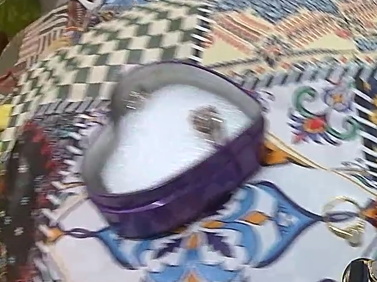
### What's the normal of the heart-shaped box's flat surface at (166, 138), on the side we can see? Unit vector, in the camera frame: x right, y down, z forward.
[-0.27, -0.69, -0.67]

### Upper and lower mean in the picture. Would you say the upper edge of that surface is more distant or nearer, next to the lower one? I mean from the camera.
more distant

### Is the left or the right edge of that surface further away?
left

